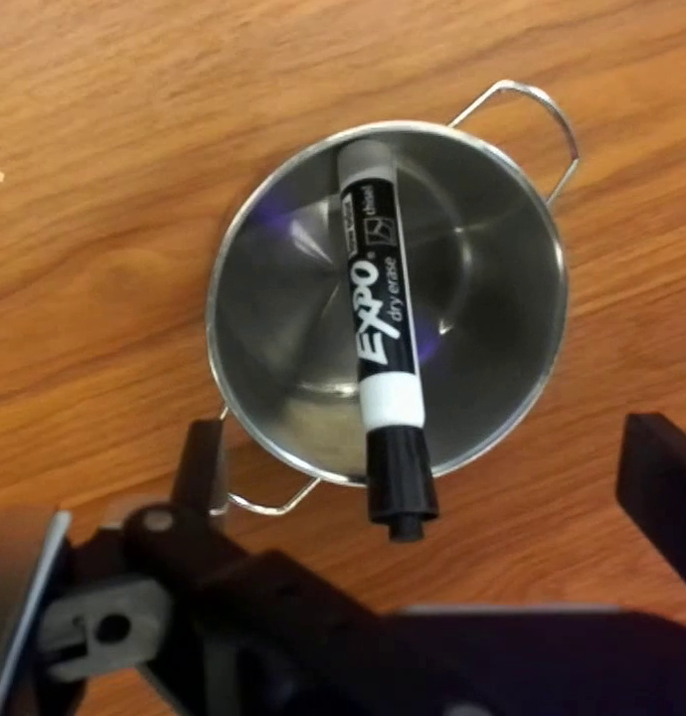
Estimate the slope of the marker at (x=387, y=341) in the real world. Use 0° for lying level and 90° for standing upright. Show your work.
Ends: lower (x=407, y=541); upper (x=367, y=139)
Axis, upper to lower (right, down, forward): x=0.07, y=0.92, z=-0.38
Up: x=0.16, y=0.27, z=-0.95
Result: 38°

